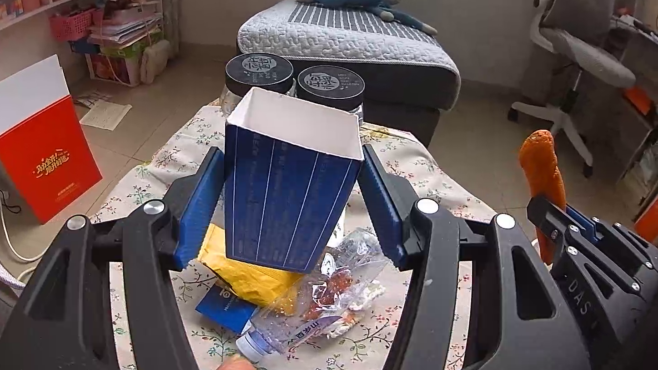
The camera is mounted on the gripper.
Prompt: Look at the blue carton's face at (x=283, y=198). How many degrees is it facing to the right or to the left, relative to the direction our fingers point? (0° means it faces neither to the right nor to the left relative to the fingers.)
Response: Left by 5 degrees

